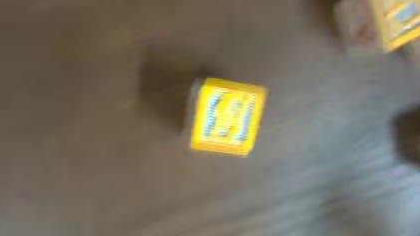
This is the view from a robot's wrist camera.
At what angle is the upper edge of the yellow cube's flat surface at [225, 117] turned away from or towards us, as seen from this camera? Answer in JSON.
{"direction": "towards", "degrees": 9}
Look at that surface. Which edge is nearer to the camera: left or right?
the left edge
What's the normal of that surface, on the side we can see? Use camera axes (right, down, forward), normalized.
(0.22, 0.15, -0.96)
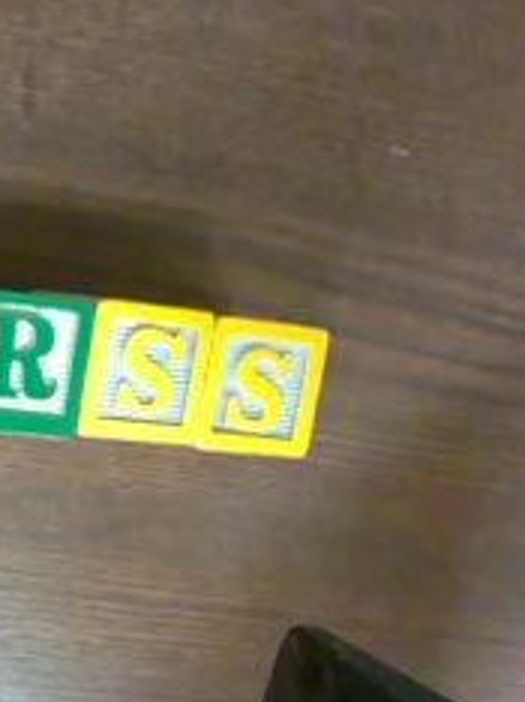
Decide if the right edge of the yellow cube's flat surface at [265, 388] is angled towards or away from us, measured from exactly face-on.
away
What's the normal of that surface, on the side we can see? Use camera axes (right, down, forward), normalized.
(0.66, 0.12, -0.74)
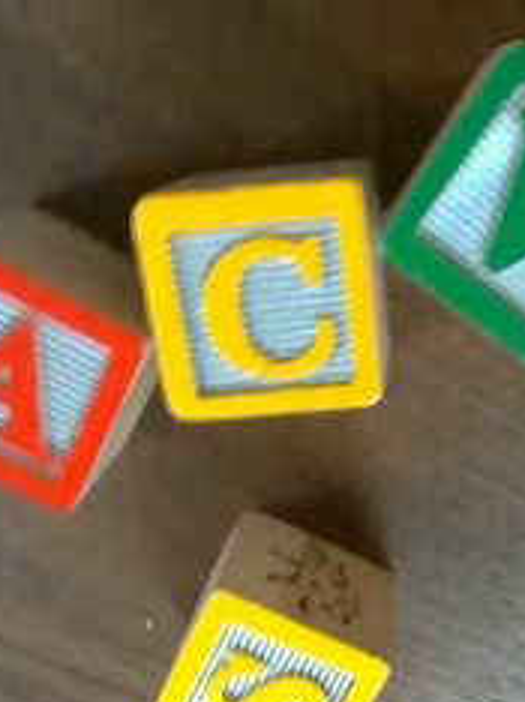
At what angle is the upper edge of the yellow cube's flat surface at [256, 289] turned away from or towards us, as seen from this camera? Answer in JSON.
{"direction": "towards", "degrees": 13}
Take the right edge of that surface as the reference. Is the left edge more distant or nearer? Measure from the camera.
more distant
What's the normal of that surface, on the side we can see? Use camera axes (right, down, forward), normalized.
(-0.16, 0.27, -0.95)
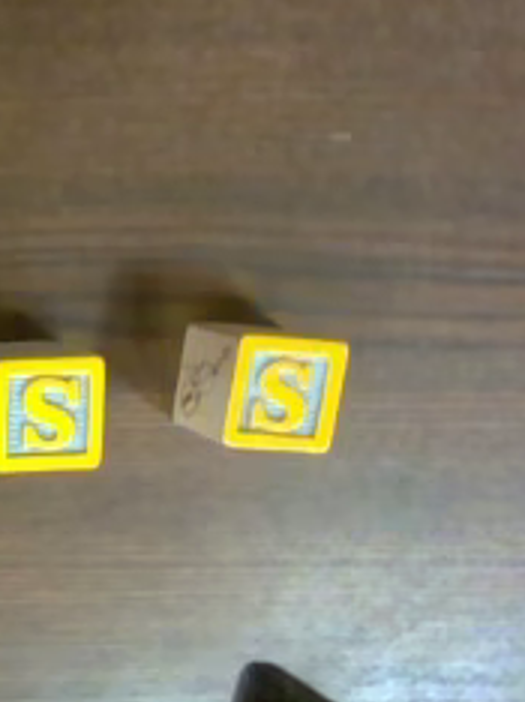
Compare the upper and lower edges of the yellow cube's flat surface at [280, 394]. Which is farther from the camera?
the lower edge
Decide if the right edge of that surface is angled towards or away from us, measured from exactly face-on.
away
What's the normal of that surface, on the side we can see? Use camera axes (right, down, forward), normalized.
(0.48, 0.14, -0.87)
